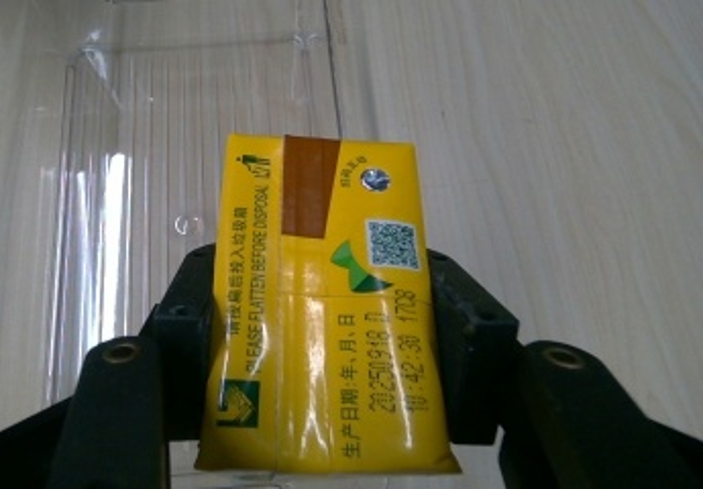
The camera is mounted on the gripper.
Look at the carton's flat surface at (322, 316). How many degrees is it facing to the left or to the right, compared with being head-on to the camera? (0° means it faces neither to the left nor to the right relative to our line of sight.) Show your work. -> Normal (right, down, forward): x=0.15, y=-0.38, z=-0.91
Result: To the right by 5°.
